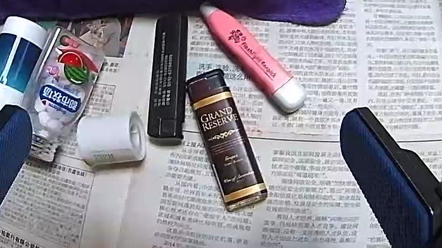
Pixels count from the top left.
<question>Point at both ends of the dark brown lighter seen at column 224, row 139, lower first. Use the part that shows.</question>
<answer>column 249, row 205 and column 200, row 74</answer>
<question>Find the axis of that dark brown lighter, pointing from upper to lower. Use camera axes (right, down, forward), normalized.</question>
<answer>[0.33, 0.91, -0.25]</answer>
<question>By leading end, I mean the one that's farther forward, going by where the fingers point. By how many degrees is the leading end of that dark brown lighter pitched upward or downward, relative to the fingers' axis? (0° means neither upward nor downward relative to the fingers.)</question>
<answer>39° up</answer>
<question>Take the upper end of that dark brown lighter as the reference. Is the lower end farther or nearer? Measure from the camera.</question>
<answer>nearer</answer>
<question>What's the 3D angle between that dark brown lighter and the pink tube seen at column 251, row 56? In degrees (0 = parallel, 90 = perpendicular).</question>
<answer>17°</answer>
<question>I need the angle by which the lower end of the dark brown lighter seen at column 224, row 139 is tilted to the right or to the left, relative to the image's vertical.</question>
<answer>20° right</answer>
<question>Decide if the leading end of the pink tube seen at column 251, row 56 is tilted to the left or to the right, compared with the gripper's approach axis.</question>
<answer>left</answer>
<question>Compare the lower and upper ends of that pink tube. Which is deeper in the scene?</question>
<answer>upper</answer>
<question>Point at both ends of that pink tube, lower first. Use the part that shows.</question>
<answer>column 298, row 108 and column 203, row 3</answer>
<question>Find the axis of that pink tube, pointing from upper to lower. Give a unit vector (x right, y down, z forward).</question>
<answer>[0.60, 0.76, -0.25]</answer>
